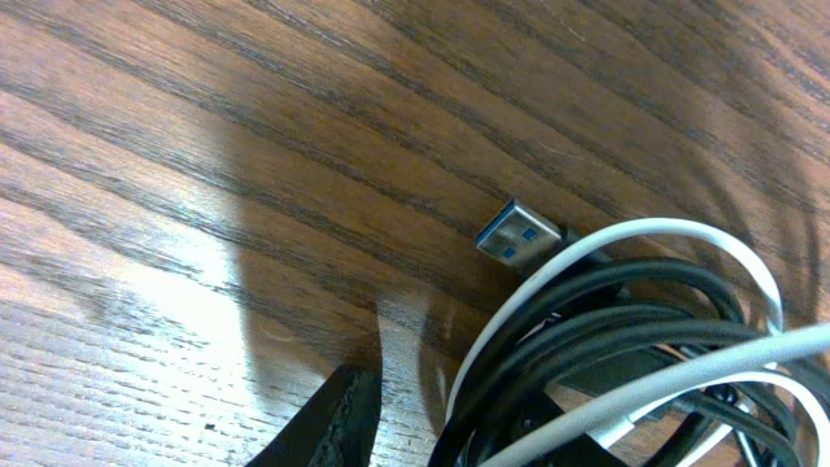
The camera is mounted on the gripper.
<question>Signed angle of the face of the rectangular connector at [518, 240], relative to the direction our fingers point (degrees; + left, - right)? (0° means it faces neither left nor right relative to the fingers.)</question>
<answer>-3</answer>
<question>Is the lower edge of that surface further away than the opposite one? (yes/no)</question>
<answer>Yes</answer>
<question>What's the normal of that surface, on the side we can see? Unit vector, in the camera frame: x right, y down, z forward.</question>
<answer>[0.04, 0.37, -0.93]</answer>
